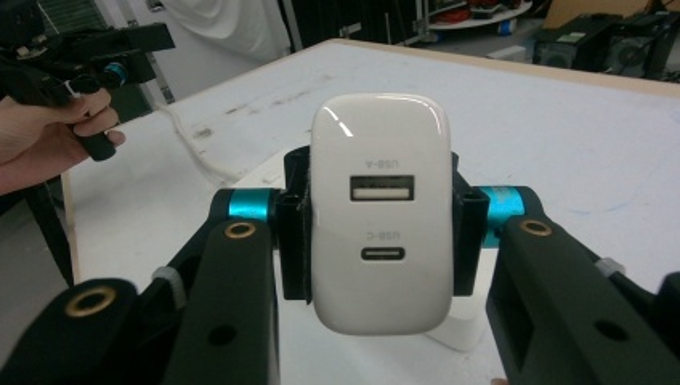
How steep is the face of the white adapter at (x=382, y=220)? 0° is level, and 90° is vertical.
52 deg.

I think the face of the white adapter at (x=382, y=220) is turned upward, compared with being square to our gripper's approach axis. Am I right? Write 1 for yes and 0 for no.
1

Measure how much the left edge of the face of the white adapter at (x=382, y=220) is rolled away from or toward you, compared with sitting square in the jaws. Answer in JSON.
{"direction": "away", "degrees": 4}

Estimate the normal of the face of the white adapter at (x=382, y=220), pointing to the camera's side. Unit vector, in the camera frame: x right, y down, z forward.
x=-0.06, y=0.00, z=-1.00

